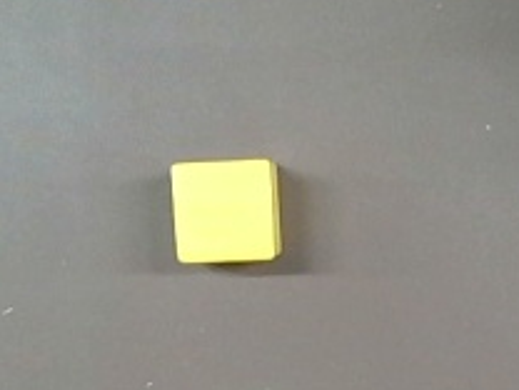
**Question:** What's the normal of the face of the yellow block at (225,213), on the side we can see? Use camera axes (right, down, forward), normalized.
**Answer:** x=-0.09, y=-0.05, z=-0.99

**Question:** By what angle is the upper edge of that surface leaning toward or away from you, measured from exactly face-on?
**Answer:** 2° away

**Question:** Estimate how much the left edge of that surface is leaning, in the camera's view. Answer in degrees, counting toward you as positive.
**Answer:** -7

